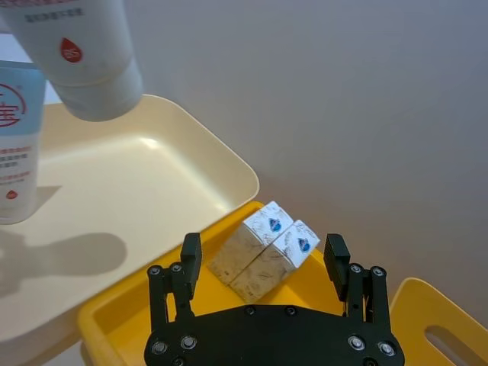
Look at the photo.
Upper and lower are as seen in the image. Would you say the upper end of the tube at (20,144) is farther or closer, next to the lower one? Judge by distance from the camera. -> closer
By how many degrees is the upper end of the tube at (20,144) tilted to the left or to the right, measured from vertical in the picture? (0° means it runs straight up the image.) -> right by 4°
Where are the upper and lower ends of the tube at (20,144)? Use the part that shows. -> (26,62) and (14,223)
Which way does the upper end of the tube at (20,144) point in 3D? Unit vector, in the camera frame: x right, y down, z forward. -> [0.39, -0.81, -0.44]
